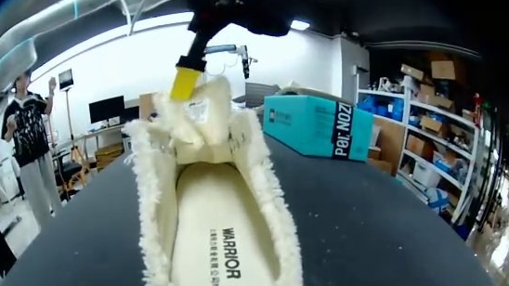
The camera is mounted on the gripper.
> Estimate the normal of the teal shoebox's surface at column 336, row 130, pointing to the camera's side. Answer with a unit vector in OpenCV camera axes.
(0.23, 0.21, -0.95)
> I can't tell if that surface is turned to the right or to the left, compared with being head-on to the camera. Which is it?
Right.
